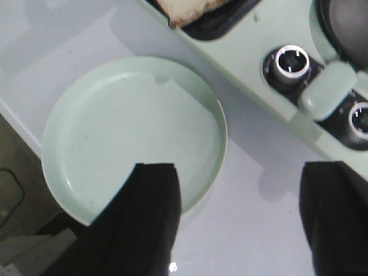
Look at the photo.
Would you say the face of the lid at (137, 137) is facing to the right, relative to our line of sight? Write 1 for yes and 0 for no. 0
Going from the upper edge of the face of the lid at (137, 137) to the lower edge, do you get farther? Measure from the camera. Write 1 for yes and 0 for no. 0
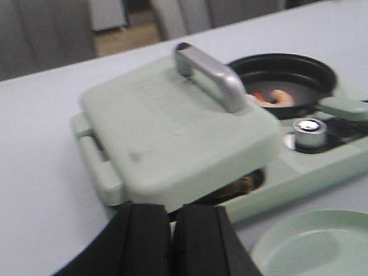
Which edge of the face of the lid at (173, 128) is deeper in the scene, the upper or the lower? Upper.
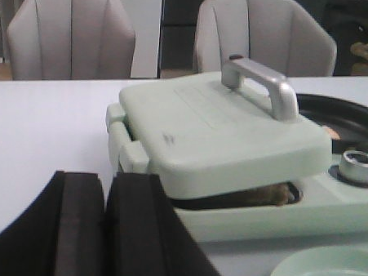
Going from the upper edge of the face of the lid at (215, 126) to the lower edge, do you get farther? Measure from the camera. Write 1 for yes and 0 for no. 0
